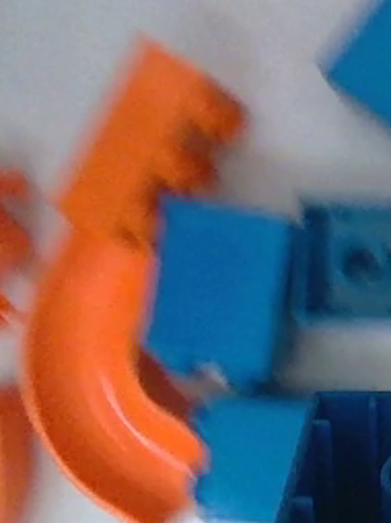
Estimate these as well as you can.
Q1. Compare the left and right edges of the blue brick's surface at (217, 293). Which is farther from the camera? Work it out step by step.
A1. Normal (right, down, forward): (-0.35, -0.02, -0.94)
Result: the left edge

